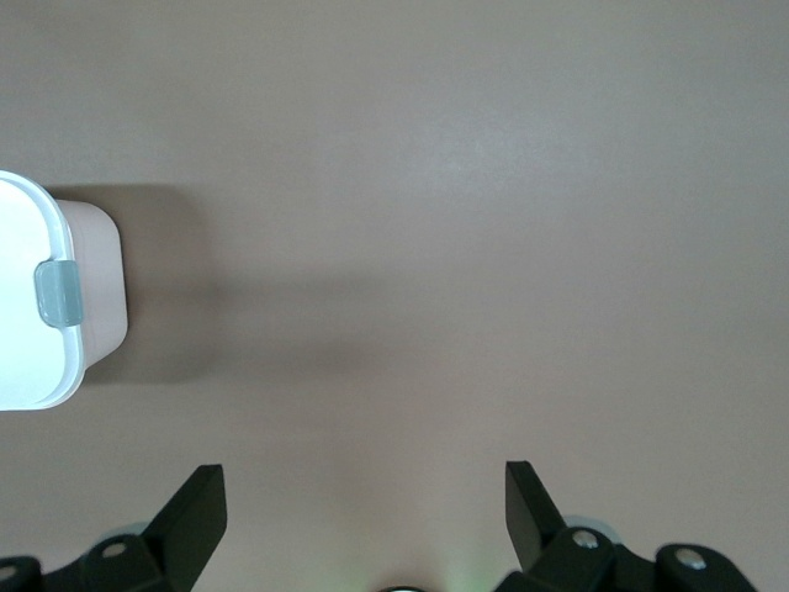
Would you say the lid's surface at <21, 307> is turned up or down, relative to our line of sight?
down
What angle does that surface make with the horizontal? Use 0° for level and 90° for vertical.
2 degrees
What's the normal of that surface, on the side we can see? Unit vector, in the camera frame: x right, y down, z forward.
x=0.01, y=0.18, z=-0.98
